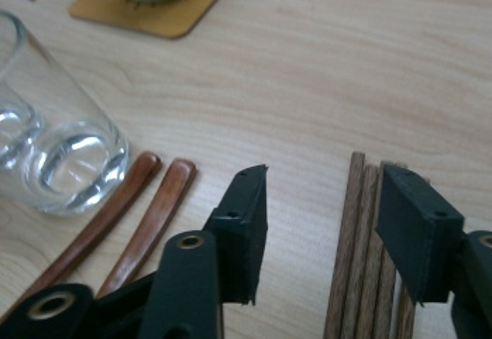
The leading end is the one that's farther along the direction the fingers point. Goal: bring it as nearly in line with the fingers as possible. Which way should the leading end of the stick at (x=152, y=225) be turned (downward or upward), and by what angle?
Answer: turn it down by 45 degrees
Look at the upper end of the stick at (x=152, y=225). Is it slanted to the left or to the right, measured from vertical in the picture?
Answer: right
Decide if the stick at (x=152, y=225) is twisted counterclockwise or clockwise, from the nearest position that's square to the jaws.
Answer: CW
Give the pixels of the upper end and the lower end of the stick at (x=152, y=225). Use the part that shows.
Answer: (x=190, y=161) and (x=108, y=300)
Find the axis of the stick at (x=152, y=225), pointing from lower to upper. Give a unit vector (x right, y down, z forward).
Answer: x=0.41, y=-0.84, z=0.36
